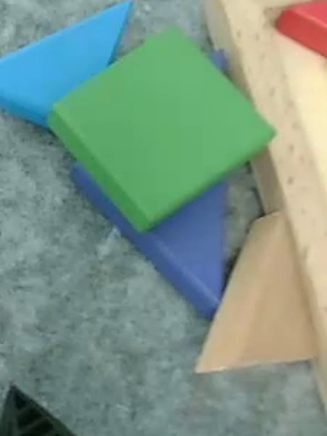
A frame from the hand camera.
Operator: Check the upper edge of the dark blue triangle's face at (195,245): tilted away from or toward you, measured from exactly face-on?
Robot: away
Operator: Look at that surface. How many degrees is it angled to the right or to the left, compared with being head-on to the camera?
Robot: right by 22°
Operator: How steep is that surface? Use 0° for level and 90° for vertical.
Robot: 1°
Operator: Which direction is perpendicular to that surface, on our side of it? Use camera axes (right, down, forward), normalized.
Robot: x=0.32, y=-0.35, z=-0.88
